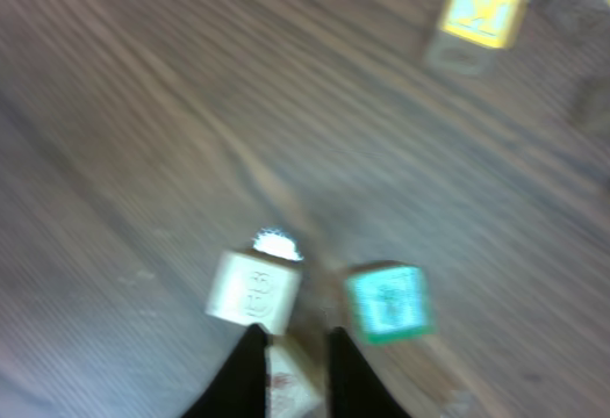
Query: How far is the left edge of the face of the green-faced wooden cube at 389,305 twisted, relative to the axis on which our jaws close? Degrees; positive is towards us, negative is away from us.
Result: -1
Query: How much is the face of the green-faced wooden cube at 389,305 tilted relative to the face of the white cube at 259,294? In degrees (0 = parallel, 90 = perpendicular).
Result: 3 degrees
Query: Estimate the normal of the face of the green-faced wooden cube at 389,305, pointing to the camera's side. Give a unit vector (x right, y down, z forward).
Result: [-0.02, -0.11, -0.99]
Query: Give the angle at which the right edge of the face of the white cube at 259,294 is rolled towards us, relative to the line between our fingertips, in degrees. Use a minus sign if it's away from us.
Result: 3
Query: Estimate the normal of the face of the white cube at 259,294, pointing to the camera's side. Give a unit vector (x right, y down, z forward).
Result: [-0.07, -0.09, -0.99]
